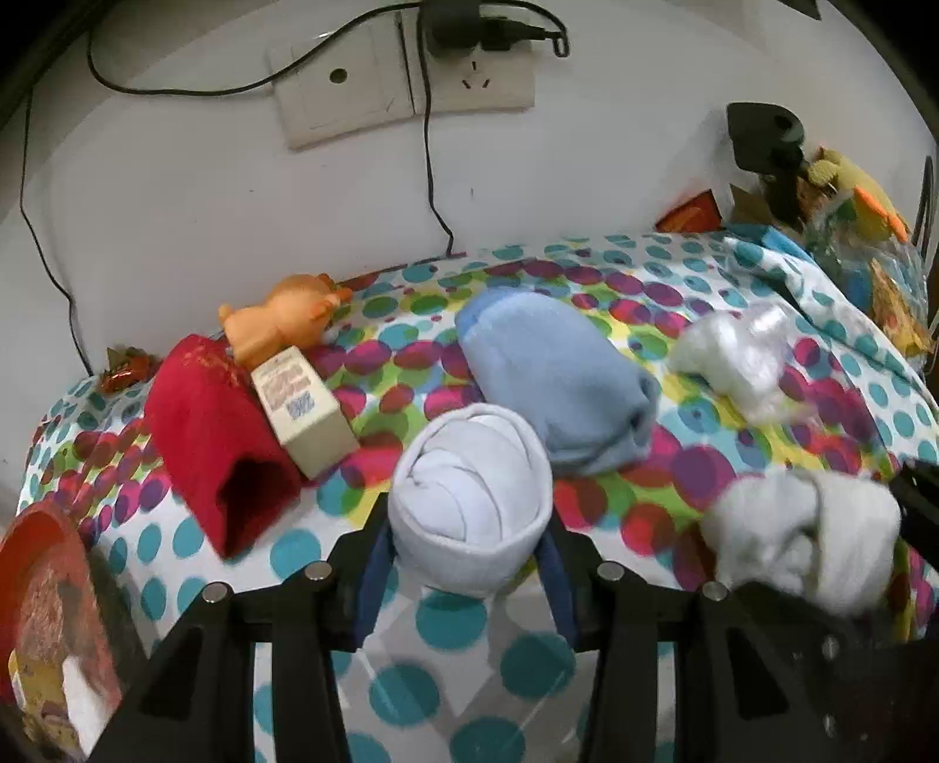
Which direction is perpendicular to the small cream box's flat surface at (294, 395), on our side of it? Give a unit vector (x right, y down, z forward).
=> (-0.07, -0.72, -0.69)
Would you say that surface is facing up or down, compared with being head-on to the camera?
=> up
